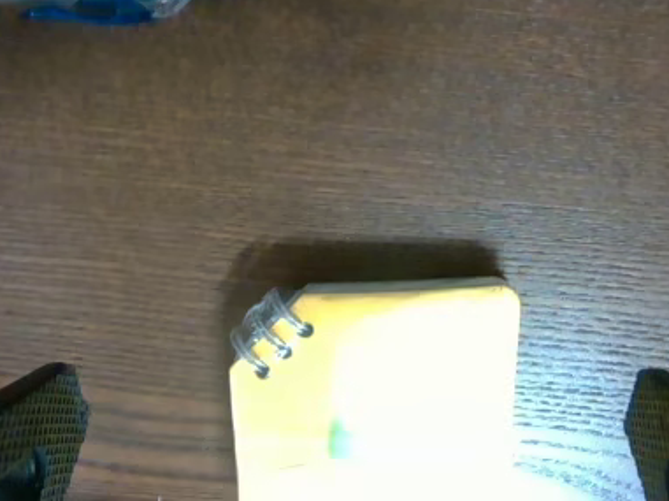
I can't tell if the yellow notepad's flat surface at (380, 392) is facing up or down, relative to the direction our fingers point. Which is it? Up
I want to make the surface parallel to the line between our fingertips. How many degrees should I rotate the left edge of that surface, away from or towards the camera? Turn it away from the camera by 3°
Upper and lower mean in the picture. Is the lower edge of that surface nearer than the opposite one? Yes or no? No
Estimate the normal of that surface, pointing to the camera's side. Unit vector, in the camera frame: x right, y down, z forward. (0.01, 0.31, -0.95)
